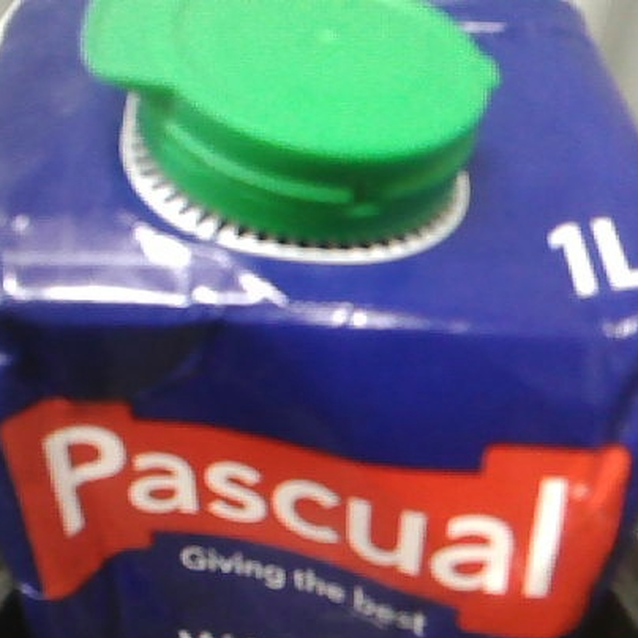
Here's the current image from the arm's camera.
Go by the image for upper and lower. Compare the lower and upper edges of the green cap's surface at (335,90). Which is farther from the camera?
the upper edge
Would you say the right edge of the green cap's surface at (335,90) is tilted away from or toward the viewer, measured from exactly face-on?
away from the viewer
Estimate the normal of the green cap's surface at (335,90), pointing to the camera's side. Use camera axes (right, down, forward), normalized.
x=0.09, y=-0.62, z=-0.78
